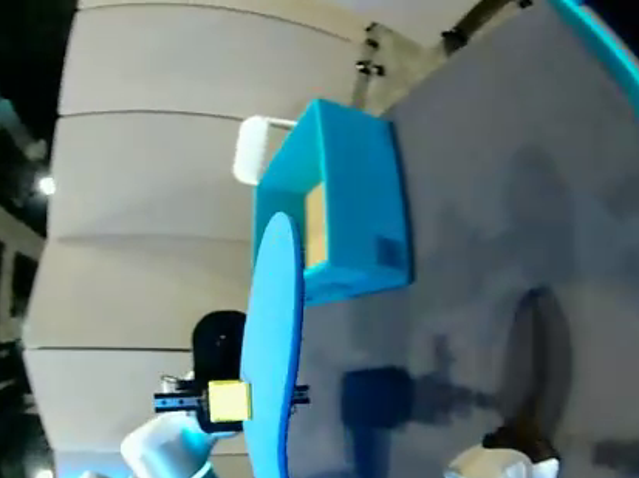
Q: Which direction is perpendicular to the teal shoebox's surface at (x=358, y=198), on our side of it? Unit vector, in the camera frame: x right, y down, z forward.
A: (0.47, -0.30, -0.83)
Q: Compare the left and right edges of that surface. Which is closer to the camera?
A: Left.
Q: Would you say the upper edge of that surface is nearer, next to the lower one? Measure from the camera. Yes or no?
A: No.
